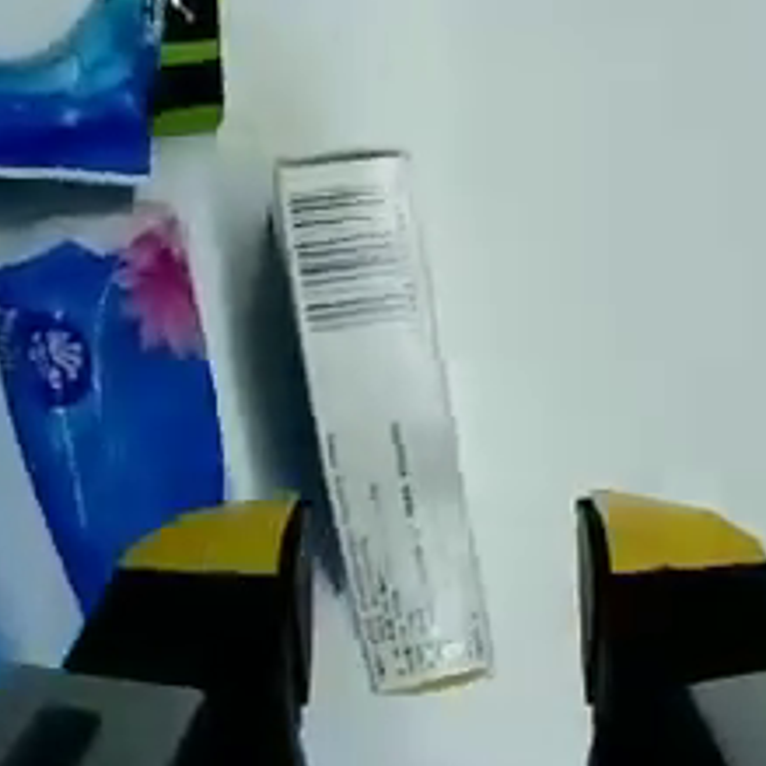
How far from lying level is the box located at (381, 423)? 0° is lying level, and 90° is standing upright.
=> 1 degree
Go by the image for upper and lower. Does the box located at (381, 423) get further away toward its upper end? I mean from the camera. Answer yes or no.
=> no
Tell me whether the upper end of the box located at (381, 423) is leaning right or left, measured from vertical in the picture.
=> left
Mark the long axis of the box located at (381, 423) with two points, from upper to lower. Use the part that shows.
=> (334, 155) and (438, 686)
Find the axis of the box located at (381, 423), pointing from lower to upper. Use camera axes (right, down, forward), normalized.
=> [-0.18, -0.98, -0.11]
